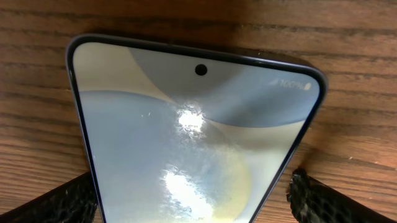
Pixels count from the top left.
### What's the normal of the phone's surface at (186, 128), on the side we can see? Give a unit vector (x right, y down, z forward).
(-0.01, 0.54, -0.84)

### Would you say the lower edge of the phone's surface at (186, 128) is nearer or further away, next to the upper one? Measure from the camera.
Further away.

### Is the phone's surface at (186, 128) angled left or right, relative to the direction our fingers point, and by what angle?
0 degrees.

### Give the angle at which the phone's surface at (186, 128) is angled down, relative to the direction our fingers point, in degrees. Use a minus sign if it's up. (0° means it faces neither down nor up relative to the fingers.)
7

